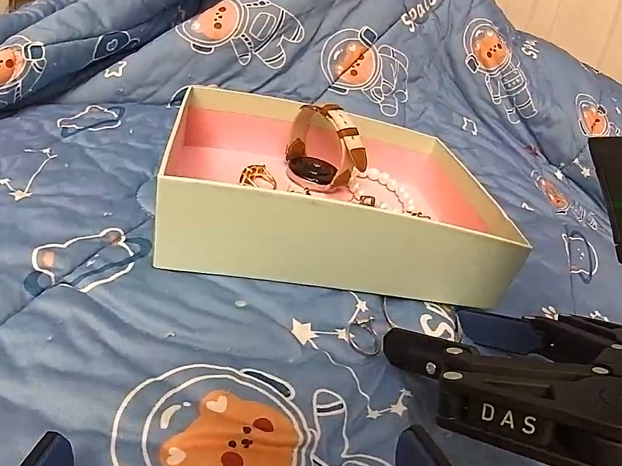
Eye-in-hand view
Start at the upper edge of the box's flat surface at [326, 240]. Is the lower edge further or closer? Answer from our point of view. further
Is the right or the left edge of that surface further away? right
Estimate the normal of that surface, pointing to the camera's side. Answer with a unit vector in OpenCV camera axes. x=0.15, y=0.57, z=-0.81
